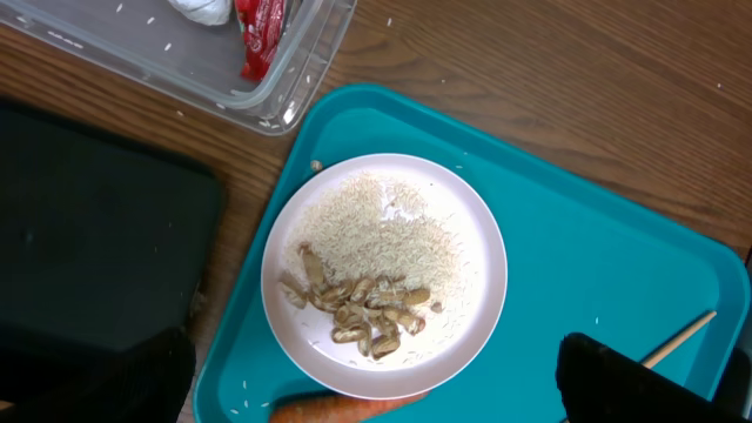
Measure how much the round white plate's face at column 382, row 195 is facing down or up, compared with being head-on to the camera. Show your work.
Normal (right, down, forward): (0.11, 0.03, -0.99)
Result: 0°.
